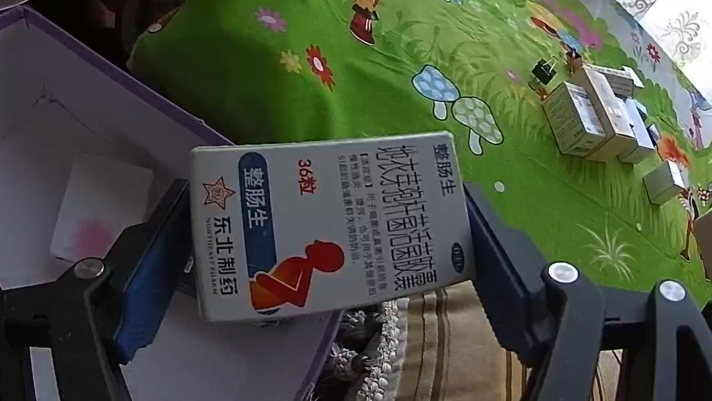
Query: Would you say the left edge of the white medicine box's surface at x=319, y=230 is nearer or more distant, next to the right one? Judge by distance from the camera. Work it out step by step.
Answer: Normal (right, down, forward): x=0.25, y=-0.15, z=-0.96
Result: Nearer
